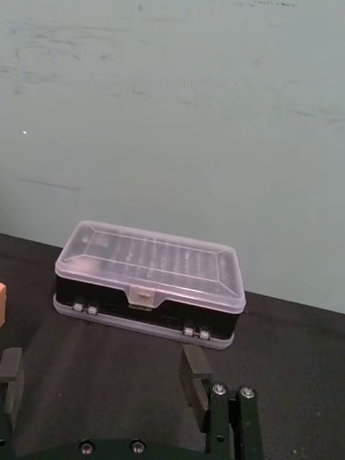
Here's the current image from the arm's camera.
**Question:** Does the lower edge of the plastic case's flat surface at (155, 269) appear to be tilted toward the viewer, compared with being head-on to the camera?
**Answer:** yep

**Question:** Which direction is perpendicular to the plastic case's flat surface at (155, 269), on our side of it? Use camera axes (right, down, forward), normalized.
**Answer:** (0.18, -0.86, -0.48)

